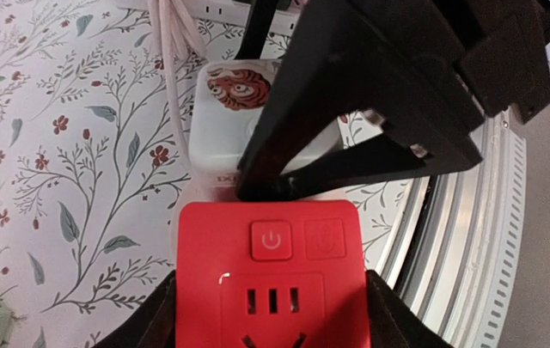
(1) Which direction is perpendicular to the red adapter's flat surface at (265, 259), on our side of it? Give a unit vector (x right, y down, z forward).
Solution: x=0.08, y=-0.34, z=-0.94
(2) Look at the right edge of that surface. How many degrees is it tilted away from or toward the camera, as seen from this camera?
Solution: away by 3°
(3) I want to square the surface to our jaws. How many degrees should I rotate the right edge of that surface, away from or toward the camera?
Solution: turn it toward the camera by 4°
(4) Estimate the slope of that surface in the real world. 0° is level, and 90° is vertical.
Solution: 6°
